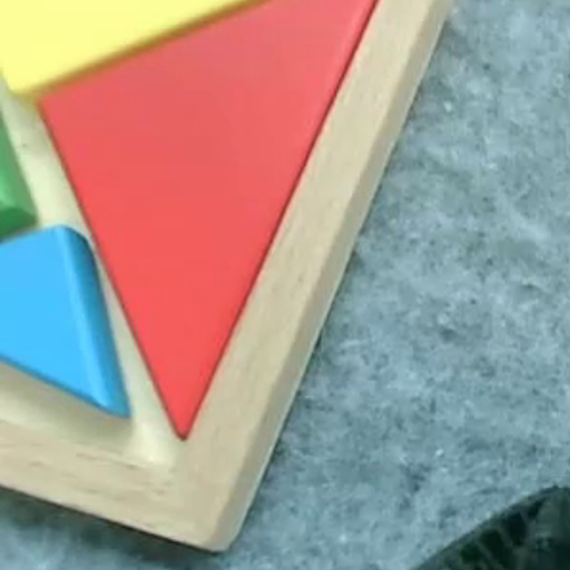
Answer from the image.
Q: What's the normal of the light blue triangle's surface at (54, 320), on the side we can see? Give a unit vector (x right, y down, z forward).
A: [-0.34, -0.29, -0.89]
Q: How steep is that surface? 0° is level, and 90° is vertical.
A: 1°
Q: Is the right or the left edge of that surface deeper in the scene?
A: left
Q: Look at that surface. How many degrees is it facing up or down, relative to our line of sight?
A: 17° up
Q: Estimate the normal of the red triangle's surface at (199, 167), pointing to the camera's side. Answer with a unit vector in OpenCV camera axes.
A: [-0.31, -0.29, -0.91]
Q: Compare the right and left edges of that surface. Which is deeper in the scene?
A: left
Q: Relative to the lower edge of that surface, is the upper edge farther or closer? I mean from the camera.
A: farther
